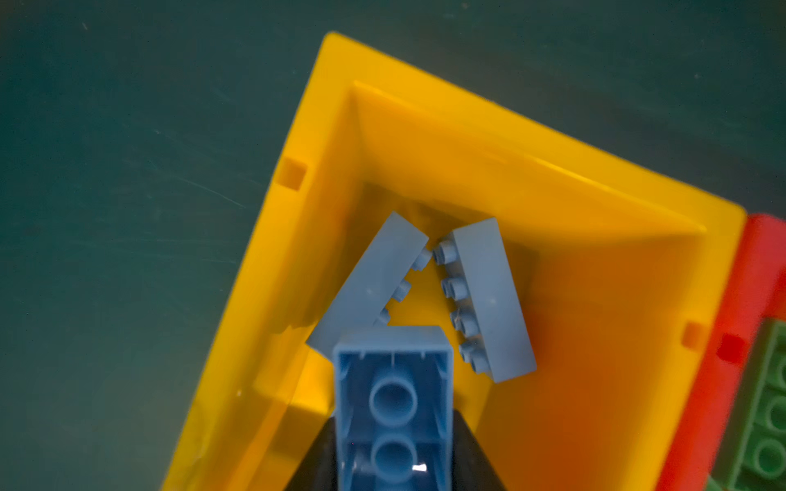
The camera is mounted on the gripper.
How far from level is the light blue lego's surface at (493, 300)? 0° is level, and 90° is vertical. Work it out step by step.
Normal (right, down, forward): x=0.00, y=-0.09, z=-1.00
Up: x=0.04, y=-0.06, z=-1.00
Result: 3°

